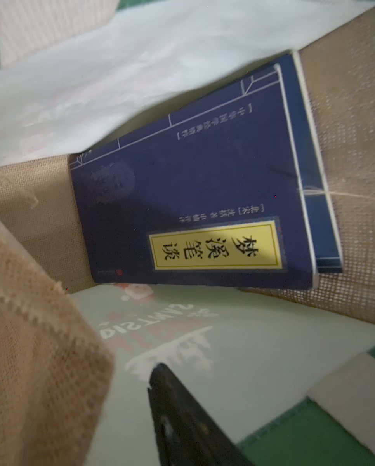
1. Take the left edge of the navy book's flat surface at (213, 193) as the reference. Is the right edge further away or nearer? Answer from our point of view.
nearer
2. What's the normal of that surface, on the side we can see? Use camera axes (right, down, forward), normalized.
[-0.37, 0.23, -0.90]
